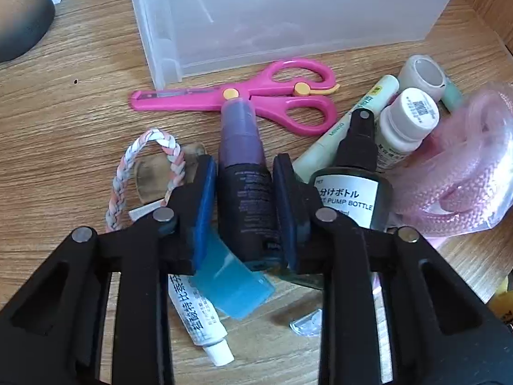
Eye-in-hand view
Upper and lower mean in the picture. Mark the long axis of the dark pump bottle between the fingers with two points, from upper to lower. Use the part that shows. (237, 98) and (251, 270)
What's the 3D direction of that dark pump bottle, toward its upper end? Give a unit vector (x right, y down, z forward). x=-0.10, y=-0.84, z=0.54
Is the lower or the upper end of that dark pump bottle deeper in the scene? upper
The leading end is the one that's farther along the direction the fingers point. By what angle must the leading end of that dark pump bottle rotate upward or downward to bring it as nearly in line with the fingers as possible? turn it down by 21 degrees
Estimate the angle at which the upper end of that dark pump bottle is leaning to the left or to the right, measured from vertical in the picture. left by 5 degrees
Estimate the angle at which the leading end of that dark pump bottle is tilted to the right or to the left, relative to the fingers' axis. left by 4 degrees
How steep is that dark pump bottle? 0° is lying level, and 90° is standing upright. 17 degrees
